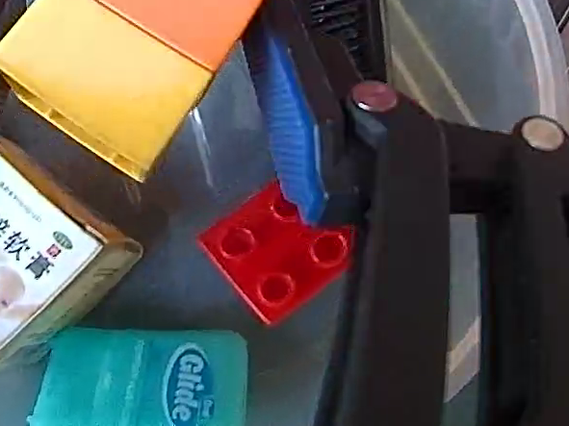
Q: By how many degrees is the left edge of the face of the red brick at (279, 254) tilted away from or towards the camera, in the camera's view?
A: 0 degrees
